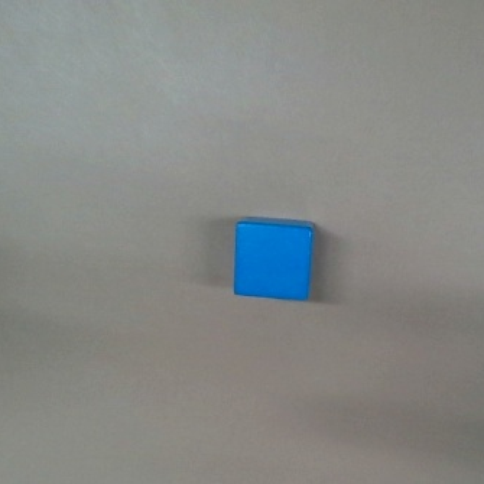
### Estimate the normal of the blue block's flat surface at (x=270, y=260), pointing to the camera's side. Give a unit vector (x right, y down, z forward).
(-0.10, 0.07, -0.99)

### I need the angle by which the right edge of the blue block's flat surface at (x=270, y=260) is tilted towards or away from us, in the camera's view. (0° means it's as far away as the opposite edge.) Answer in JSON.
{"direction": "towards", "degrees": 3}

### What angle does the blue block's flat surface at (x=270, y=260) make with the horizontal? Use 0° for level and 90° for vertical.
4 degrees

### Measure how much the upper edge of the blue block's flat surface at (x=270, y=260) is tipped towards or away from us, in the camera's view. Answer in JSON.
{"direction": "towards", "degrees": 6}

